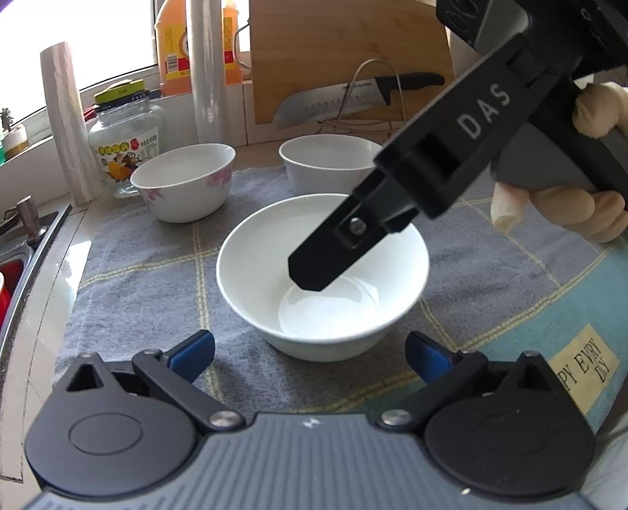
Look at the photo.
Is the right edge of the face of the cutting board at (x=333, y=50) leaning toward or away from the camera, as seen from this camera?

Away from the camera.

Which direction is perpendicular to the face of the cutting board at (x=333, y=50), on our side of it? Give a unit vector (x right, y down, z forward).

(0.25, 0.28, -0.93)

